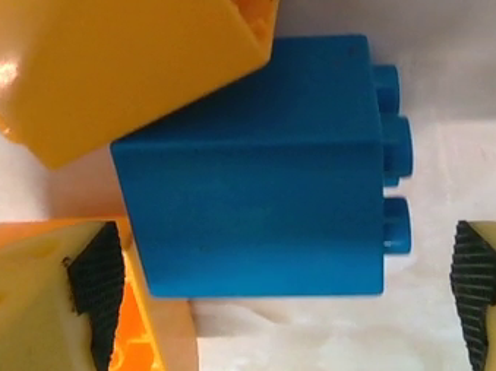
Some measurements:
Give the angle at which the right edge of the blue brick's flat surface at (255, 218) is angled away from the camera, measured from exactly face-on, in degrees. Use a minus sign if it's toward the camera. -6
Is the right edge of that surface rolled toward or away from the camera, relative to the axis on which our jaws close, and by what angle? Toward by 2 degrees.
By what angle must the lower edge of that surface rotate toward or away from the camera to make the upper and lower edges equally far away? Turn it toward the camera by 45 degrees.
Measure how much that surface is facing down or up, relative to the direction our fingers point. Down by 1 degree.
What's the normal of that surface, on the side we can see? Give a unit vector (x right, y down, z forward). x=-0.08, y=0.67, z=-0.74
